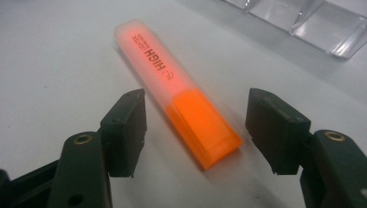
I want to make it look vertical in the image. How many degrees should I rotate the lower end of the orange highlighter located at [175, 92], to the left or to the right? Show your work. Ends: lower [223, 158]; upper [123, 22]
Result: Turn it 37° left
